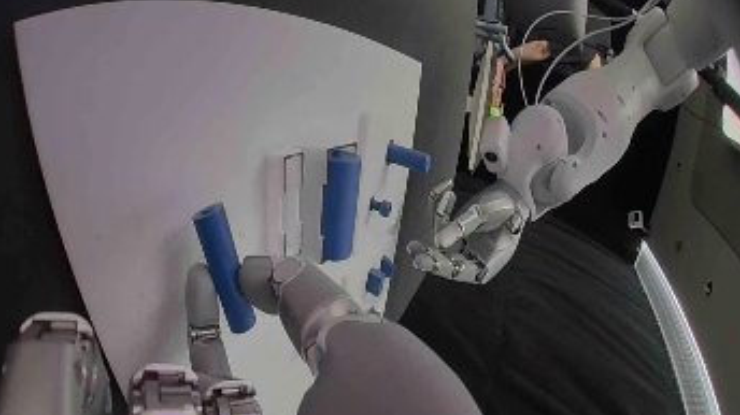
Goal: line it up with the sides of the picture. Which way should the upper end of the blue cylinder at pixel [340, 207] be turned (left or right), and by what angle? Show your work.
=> Ends: upper [343, 151]; lower [335, 263]
Result: Turn it 4° left.
